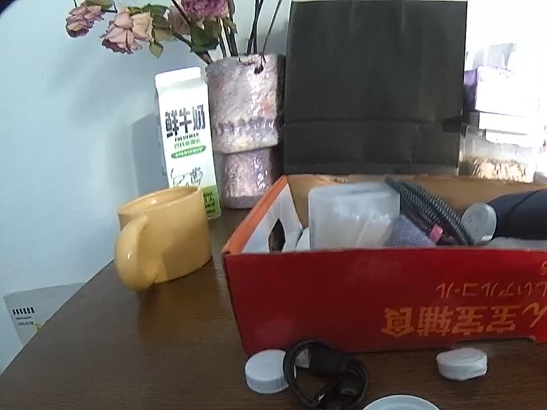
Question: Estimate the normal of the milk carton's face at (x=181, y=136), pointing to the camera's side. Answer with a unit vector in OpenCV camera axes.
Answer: [0.40, 0.15, -0.90]

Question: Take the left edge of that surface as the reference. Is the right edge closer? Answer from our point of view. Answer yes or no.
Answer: no

